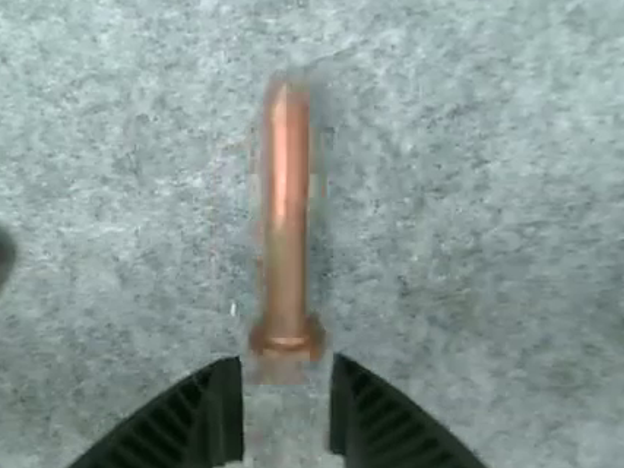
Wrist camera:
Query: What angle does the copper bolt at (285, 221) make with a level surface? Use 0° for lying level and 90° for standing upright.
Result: 2°
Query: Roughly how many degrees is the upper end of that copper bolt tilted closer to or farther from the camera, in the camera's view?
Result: 22° closer
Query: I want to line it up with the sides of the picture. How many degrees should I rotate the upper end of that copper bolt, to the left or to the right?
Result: turn it 1° left
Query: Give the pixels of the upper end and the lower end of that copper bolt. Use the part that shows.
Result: (288, 79) and (282, 358)
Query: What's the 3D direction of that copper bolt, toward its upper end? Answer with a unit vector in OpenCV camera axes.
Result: [0.04, -0.93, -0.38]
